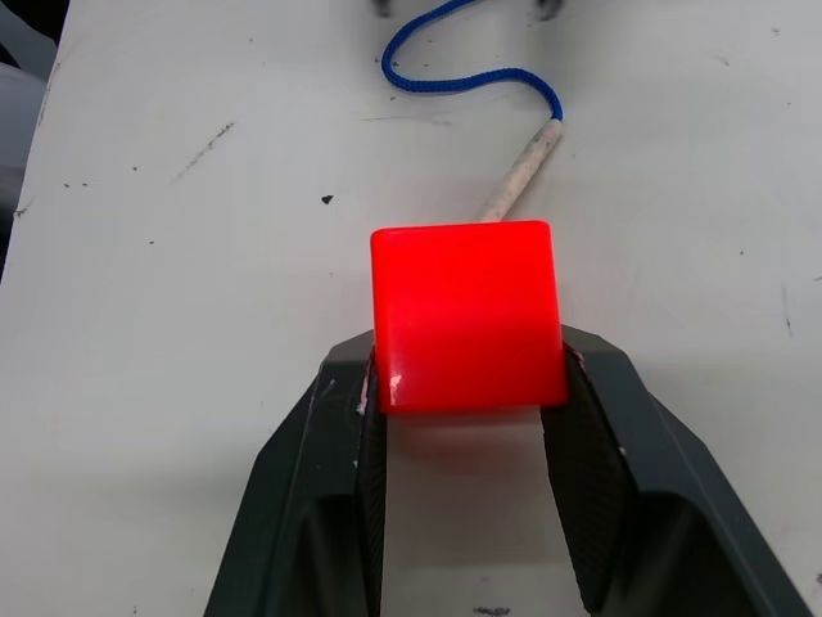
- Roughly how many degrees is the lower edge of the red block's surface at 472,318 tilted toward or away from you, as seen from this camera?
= toward by 11°
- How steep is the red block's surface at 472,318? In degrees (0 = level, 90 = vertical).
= 7°
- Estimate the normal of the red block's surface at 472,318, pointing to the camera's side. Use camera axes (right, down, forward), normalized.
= x=-0.06, y=-0.20, z=-0.98
